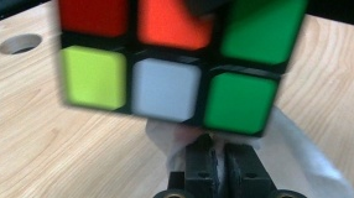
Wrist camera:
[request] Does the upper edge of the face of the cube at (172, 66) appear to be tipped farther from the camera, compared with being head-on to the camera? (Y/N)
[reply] N
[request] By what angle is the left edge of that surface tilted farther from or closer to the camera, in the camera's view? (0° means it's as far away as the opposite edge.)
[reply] 7 degrees farther
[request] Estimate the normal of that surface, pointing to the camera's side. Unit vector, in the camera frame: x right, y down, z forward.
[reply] [-0.11, 0.37, -0.92]
